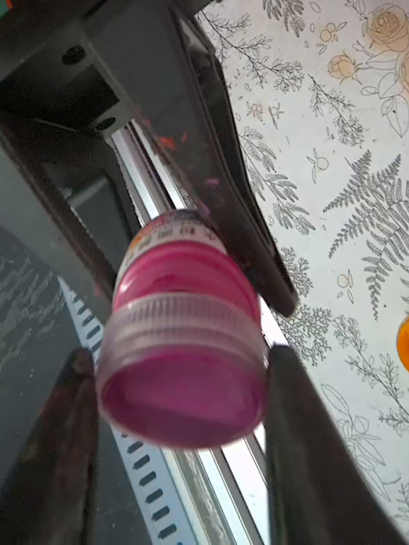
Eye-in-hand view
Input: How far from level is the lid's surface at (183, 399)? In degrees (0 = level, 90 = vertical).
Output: 42 deg
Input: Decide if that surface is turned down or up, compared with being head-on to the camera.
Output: Down
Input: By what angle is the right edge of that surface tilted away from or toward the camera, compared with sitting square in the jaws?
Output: Toward the camera by 1 deg
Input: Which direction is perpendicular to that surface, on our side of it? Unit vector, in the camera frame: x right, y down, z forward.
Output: (0.02, 0.62, -0.78)
